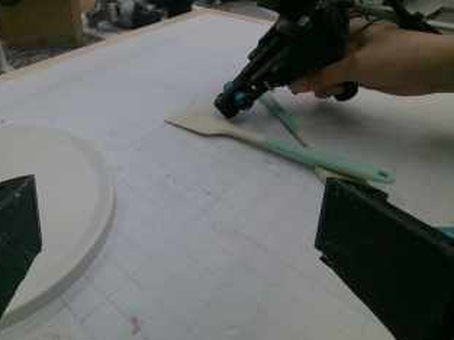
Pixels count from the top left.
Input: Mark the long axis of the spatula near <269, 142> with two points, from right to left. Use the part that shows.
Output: <393, 181> and <169, 111>
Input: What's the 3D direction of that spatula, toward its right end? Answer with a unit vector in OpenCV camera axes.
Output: x=0.85, y=0.35, z=-0.38
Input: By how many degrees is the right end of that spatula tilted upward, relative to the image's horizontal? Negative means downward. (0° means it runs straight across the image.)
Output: -17
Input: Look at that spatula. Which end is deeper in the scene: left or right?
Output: the left end
